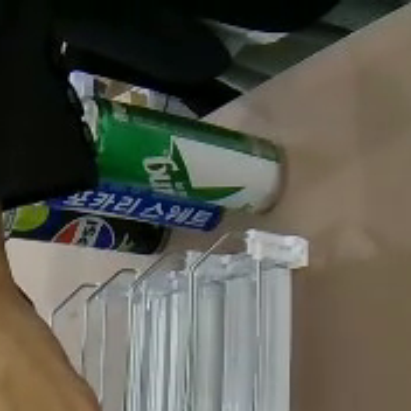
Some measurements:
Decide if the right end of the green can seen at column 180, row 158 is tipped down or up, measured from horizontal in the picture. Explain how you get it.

Ends: right column 281, row 183; left column 78, row 136
Result: down

